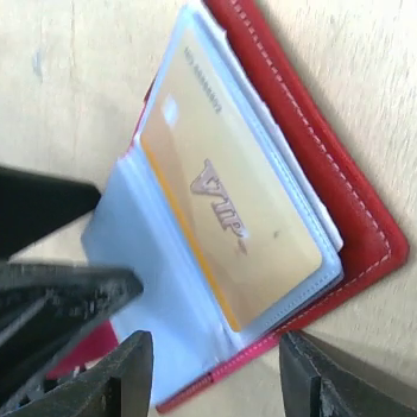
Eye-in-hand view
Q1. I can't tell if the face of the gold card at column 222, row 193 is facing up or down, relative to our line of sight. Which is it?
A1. Down

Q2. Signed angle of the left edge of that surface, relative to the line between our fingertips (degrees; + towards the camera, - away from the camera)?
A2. -52

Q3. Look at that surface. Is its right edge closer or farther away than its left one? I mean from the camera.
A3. Closer

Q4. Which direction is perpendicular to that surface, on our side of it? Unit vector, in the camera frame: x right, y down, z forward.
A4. x=-0.81, y=0.14, z=-0.57

